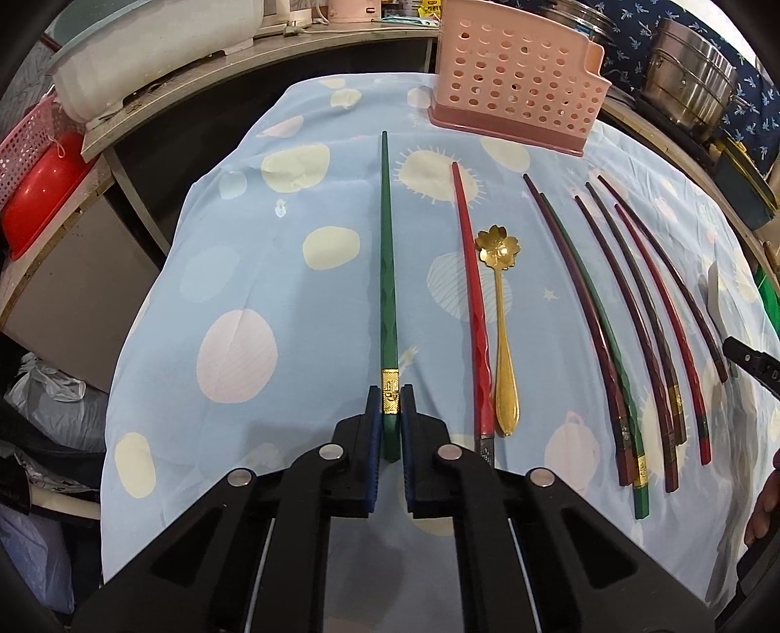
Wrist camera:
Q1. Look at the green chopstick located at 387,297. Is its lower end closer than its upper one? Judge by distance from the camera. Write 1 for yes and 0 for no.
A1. 1

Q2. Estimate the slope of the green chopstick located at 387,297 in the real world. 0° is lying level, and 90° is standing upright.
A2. 0°.

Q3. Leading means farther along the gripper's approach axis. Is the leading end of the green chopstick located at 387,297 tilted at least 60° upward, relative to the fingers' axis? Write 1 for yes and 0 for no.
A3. 0

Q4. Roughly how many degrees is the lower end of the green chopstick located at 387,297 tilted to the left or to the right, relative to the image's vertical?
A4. Right by 1°.

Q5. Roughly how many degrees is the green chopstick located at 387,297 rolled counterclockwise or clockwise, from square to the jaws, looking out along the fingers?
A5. CCW by 2°.

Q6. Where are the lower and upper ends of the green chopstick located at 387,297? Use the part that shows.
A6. 392,463 and 384,131

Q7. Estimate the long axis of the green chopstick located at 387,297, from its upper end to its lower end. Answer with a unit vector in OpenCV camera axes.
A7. (0.02, 0.88, -0.48)

